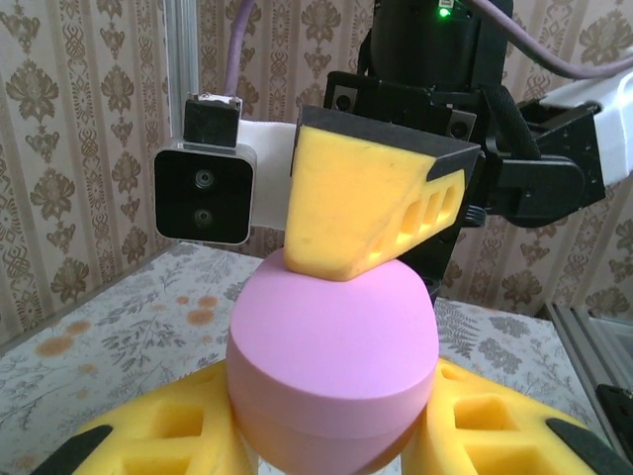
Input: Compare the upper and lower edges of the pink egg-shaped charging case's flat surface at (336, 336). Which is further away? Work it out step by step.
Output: Normal (right, down, forward): (0.09, -0.88, -0.46)
Result: the upper edge
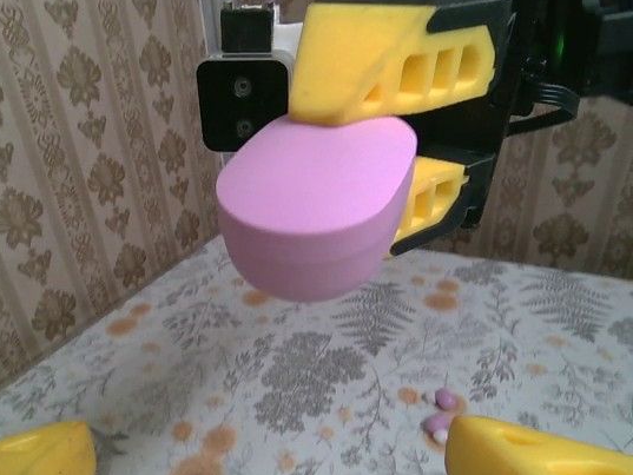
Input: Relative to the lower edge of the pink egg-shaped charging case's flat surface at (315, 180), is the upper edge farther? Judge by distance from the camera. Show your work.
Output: Normal (right, down, forward): (-0.02, -0.71, -0.71)
Result: yes
